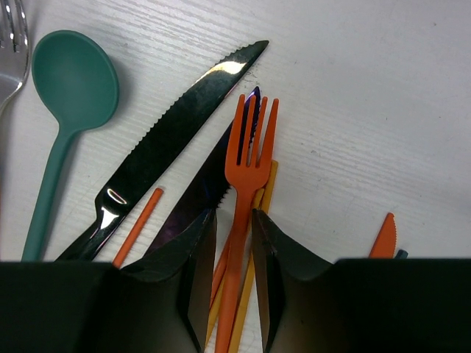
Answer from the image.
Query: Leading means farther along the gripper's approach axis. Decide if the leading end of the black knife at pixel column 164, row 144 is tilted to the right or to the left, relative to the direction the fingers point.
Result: To the right.
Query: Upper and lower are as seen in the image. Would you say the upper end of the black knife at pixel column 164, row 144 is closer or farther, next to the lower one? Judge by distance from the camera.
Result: Closer.
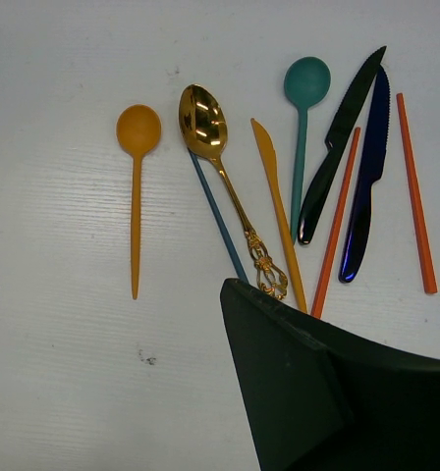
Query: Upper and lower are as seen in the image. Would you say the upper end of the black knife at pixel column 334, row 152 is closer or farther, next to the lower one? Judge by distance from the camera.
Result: Farther.
